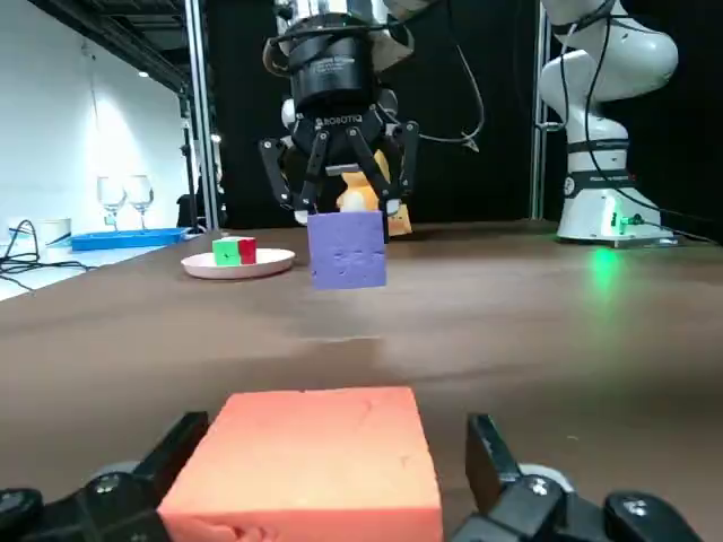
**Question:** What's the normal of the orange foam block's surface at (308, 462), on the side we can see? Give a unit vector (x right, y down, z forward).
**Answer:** (-0.05, -0.98, -0.21)

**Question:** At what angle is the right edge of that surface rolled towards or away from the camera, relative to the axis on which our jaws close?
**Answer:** towards by 3°

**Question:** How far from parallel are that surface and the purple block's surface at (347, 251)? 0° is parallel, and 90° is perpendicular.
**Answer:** 89°

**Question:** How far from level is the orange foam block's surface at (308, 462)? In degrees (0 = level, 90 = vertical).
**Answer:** 1°

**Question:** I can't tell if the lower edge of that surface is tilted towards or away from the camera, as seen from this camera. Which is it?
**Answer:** towards

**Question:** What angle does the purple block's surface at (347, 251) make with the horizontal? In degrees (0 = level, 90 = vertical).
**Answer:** 90°

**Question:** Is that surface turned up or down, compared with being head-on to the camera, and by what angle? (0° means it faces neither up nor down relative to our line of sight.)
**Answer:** down by 9°

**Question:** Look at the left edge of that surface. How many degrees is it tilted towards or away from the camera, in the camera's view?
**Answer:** away by 11°

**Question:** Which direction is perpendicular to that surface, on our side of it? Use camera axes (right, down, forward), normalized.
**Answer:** (-0.16, 0.20, -0.97)

